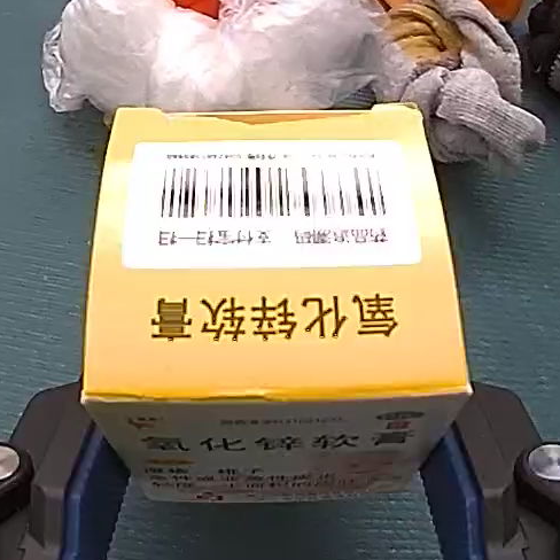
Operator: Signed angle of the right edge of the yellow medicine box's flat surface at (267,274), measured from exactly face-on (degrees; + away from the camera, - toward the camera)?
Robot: 1
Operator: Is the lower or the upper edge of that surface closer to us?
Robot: Lower.
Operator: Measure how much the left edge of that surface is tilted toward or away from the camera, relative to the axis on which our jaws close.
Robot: 1° toward.
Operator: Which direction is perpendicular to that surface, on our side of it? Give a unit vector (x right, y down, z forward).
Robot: [0.03, -0.44, -0.90]
